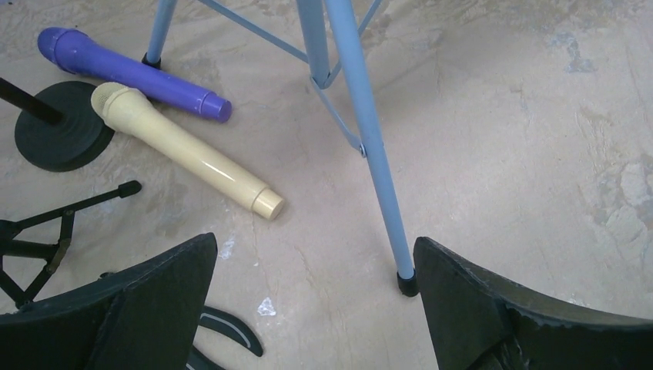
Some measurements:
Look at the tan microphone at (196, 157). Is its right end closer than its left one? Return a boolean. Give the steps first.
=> Ends: right (280, 211); left (94, 90)
Axis, left to right (right, down, forward): [0.84, 0.52, -0.15]
Result: True
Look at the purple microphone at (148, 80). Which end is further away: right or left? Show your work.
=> Ends: right (231, 112); left (38, 37)
Axis, left to right (right, down, forward): [0.92, 0.37, -0.12]
Result: Left
